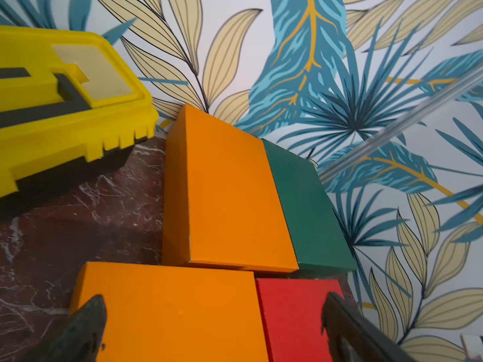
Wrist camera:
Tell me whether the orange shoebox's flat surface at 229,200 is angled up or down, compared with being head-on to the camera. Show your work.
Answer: Normal (right, down, forward): x=0.63, y=-0.51, z=-0.59
Result: Up
